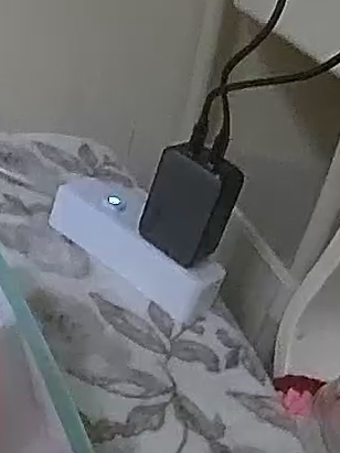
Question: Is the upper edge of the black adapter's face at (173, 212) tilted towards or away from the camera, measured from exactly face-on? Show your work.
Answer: Normal (right, down, forward): [-0.42, 0.26, -0.87]
Result: towards

